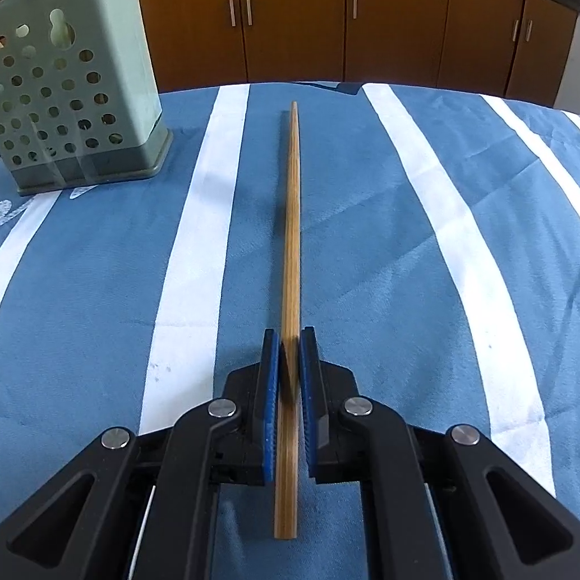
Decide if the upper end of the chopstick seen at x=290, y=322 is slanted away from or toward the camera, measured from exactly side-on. away
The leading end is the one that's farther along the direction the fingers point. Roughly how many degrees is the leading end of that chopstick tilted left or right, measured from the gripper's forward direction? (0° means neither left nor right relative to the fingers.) 1 degree right
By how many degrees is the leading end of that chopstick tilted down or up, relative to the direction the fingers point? 36 degrees up
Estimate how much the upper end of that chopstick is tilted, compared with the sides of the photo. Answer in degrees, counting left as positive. -1
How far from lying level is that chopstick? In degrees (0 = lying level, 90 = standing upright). 2 degrees
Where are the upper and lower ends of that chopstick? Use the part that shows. x=294, y=101 and x=285, y=539
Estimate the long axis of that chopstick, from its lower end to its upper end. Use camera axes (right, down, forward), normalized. x=0.02, y=-0.84, z=0.54
